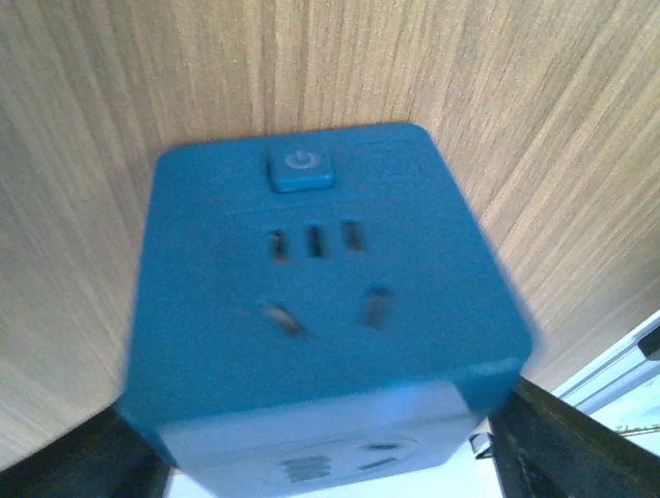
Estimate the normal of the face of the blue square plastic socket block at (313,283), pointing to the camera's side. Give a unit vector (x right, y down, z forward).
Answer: [0.02, -0.55, -0.83]
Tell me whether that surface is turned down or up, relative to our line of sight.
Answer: up
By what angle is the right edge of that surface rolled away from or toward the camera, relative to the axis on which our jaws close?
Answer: 2° away
